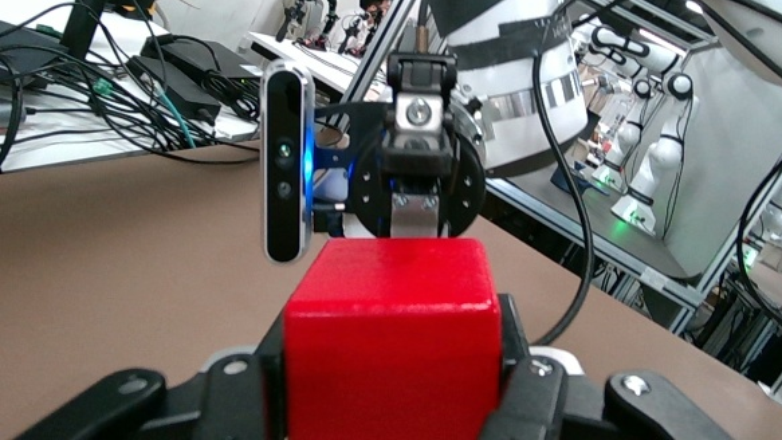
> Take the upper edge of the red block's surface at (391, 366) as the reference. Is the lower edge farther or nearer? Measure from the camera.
farther
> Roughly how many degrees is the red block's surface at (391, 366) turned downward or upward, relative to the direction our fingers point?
up by 2°
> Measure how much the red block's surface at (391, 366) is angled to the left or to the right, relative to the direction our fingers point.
right by 1°
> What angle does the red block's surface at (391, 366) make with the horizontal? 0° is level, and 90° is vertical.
83°
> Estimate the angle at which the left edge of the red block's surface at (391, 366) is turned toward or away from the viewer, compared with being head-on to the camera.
away by 4°
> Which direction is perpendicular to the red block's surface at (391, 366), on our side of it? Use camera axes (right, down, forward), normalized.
x=-0.06, y=0.23, z=-0.97
